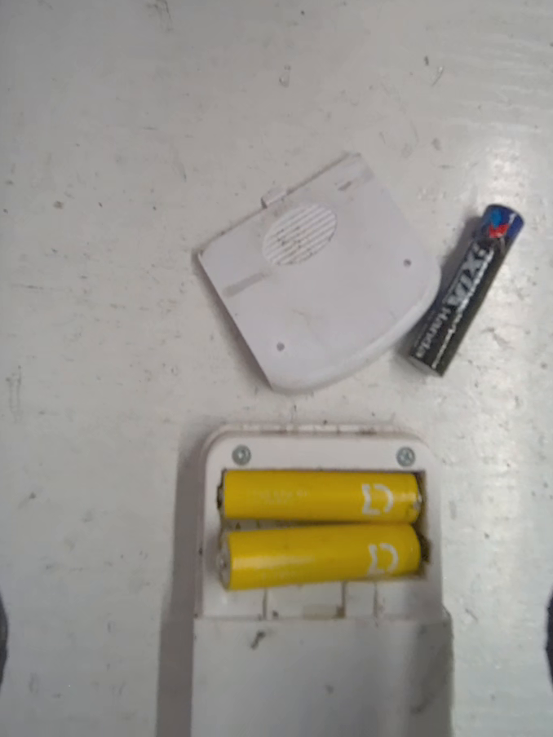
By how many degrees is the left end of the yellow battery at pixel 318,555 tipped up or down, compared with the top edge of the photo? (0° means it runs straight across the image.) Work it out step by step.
Ends: left 219,562; right 420,549
Result: 4° down
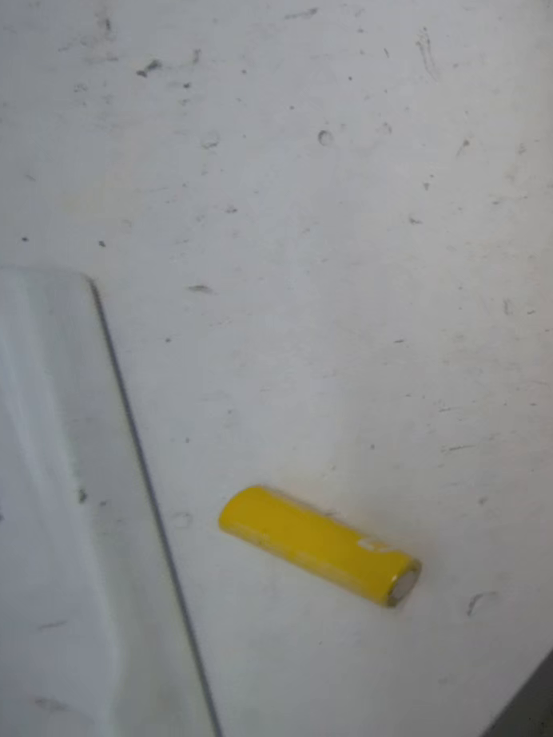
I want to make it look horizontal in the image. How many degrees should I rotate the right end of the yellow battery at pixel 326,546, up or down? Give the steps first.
Ends: right 411,589; left 232,497
Result: turn it 27° up
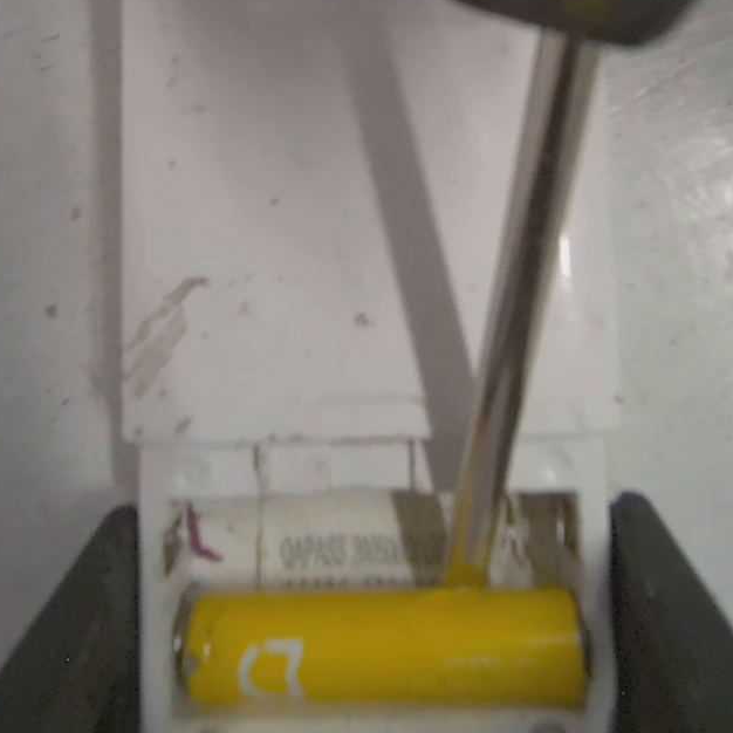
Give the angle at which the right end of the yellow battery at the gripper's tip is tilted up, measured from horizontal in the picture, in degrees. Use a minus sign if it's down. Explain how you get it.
Ends: right 585,645; left 175,647
Result: 0
